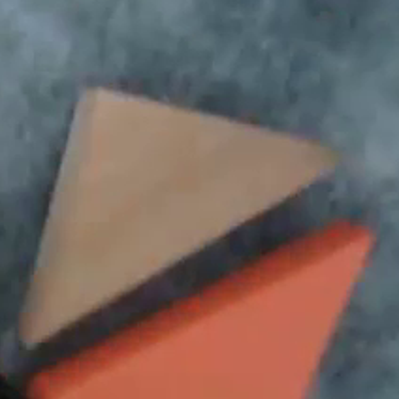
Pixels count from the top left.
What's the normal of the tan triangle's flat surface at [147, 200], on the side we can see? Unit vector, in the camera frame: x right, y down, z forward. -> [0.41, 0.22, -0.89]
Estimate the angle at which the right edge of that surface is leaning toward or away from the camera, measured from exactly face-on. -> Away by 22°
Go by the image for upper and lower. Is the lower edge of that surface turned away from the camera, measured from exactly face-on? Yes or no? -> Yes
